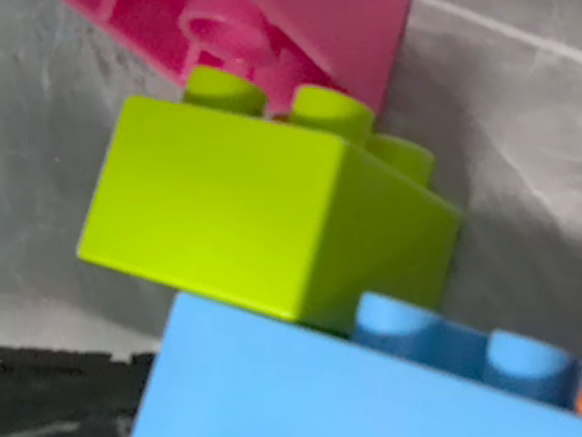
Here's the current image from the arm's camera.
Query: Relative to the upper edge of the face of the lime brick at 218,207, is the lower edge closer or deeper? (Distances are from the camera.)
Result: closer
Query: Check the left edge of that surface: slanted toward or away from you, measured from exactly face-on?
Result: away
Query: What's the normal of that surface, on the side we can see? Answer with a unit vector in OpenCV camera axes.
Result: (-0.49, -0.33, -0.81)
